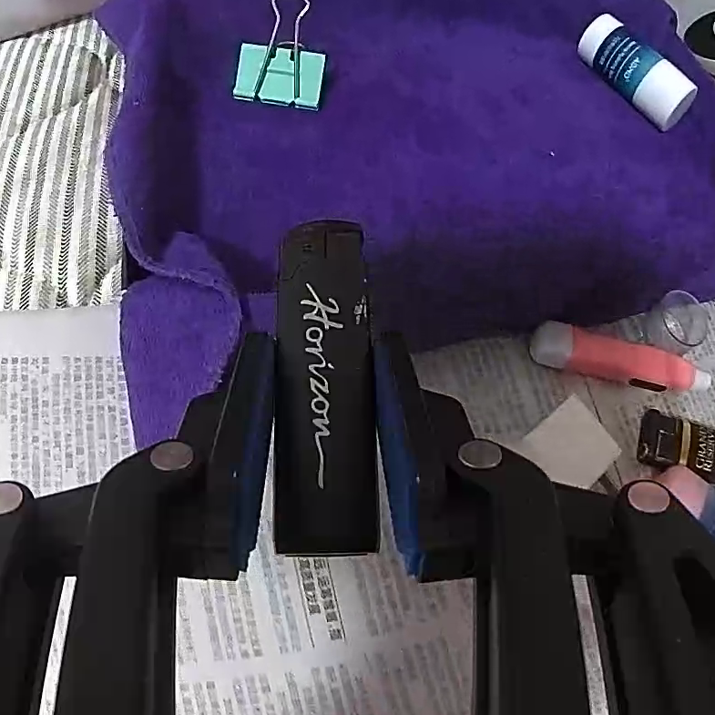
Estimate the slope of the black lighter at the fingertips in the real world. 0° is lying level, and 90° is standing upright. 6 degrees
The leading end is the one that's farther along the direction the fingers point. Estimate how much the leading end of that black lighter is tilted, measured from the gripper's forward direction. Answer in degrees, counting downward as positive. -44
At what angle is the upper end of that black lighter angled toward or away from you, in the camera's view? 13 degrees away
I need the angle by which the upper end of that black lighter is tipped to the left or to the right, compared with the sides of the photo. 1 degree right
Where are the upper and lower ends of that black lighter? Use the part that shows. <327, 220> and <324, 557>
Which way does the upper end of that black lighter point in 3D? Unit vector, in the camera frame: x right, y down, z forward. (-0.01, -0.96, 0.27)
